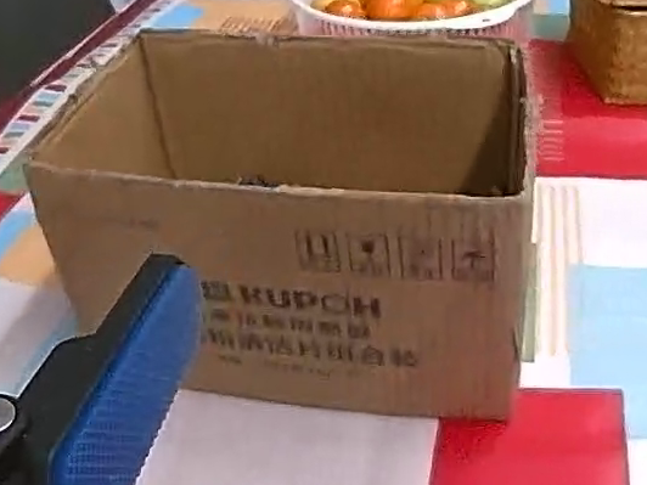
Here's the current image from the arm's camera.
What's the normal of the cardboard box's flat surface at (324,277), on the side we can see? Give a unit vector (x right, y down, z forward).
x=-0.22, y=0.66, z=-0.71
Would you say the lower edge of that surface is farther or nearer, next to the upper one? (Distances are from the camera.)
Farther
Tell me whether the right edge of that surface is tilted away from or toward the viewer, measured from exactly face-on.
Toward
